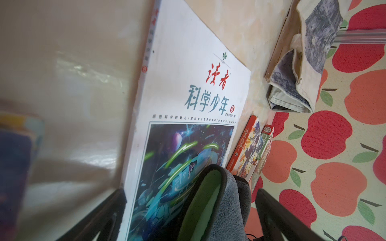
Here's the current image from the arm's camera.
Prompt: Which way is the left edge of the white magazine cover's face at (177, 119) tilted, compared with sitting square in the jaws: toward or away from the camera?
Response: toward

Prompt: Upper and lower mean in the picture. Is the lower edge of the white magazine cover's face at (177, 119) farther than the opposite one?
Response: yes

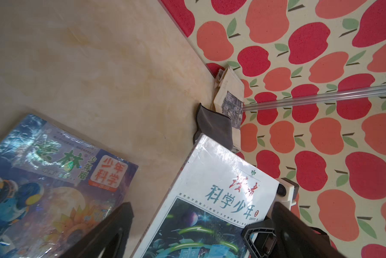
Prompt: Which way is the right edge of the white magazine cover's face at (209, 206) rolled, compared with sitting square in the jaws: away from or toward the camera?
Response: away

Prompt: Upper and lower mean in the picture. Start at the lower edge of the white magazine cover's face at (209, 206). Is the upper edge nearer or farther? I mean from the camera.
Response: nearer

